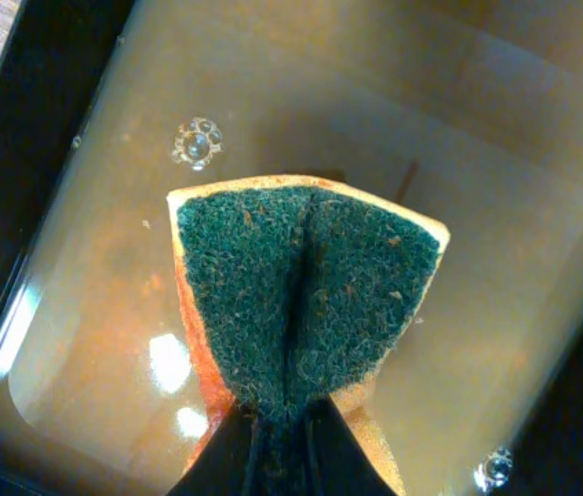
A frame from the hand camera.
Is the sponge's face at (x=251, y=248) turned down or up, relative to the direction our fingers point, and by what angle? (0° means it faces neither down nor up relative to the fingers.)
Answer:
31° up
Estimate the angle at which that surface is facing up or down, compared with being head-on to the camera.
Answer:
5° up
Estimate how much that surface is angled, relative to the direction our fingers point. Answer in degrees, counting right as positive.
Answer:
5
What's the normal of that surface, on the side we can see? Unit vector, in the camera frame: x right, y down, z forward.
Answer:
(0.10, -0.08, -0.99)
